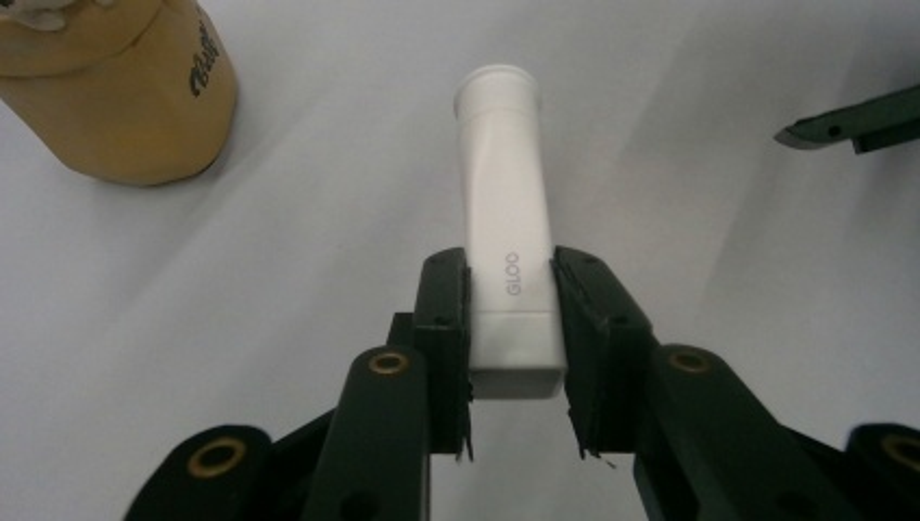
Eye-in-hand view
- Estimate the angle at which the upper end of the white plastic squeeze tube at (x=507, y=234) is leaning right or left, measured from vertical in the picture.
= 6 deg left.
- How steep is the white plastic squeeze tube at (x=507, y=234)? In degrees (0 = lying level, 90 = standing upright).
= 2 deg.
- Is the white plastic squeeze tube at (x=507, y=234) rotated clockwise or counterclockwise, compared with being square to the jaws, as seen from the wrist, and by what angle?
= 4 deg counterclockwise.
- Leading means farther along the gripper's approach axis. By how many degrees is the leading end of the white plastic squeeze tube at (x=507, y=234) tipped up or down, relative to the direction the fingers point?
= 47 deg up.
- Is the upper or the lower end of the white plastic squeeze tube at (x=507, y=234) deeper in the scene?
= Upper.
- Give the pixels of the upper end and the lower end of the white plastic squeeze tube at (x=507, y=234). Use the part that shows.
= (x=489, y=65) and (x=524, y=399)
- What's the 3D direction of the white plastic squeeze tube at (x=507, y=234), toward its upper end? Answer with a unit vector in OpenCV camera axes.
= (-0.05, -0.90, 0.43)
